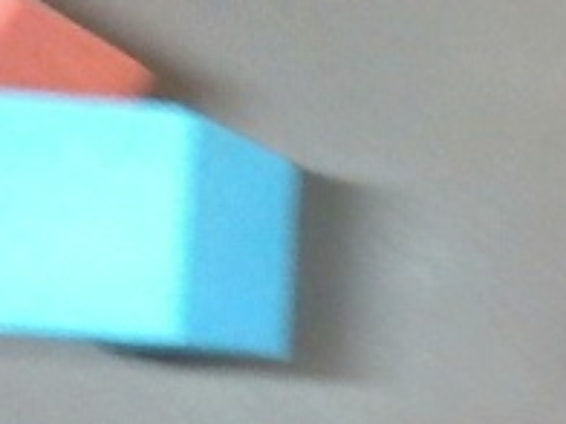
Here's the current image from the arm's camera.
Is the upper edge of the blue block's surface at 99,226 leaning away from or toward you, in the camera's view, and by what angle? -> Away from me by 10 degrees.
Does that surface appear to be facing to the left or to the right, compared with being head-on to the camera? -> To the left.
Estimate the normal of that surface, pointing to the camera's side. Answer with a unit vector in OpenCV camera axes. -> x=-0.39, y=-0.17, z=-0.91
